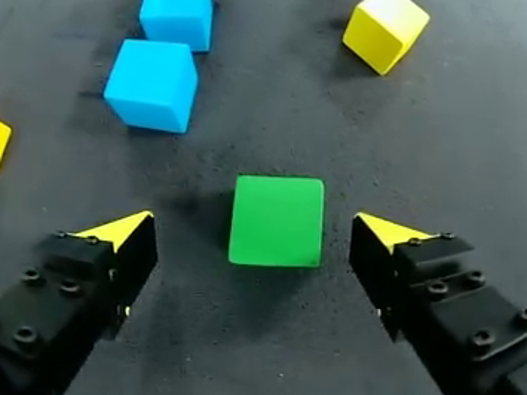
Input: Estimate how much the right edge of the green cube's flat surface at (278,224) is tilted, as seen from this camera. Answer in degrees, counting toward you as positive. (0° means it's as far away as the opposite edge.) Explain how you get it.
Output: Normal (right, down, forward): [0.02, -0.14, -0.99]
Result: -4
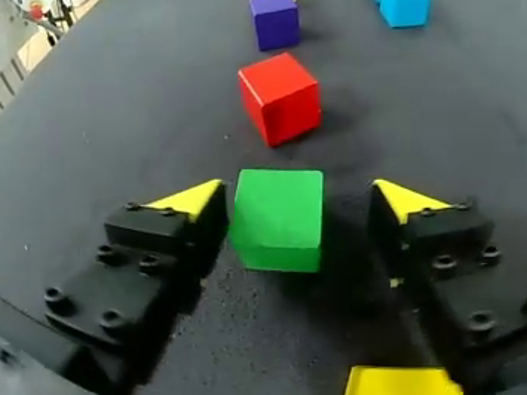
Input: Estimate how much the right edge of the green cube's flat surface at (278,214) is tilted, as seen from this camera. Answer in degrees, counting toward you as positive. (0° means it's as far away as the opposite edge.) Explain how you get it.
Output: Normal (right, down, forward): [-0.10, -0.53, -0.84]
Result: 4
